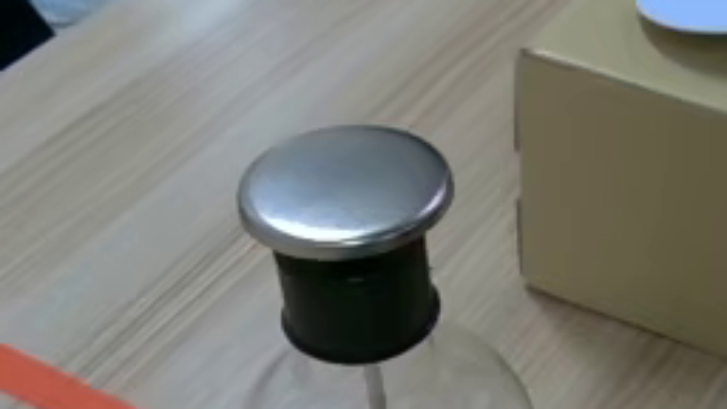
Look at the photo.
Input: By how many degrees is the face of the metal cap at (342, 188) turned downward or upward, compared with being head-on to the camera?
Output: Upward by 53 degrees.
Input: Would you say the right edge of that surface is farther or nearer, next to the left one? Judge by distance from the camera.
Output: Nearer.
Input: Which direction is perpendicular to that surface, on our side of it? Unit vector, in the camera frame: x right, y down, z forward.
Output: (-0.12, -0.79, -0.61)
